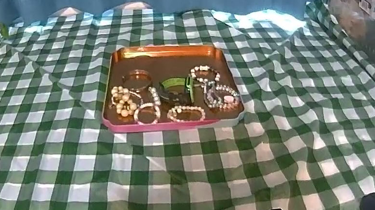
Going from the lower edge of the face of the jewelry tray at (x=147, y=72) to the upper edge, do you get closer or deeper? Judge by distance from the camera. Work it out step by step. Normal (right, down, forward): x=0.04, y=-0.76, z=-0.65
Result: Deeper
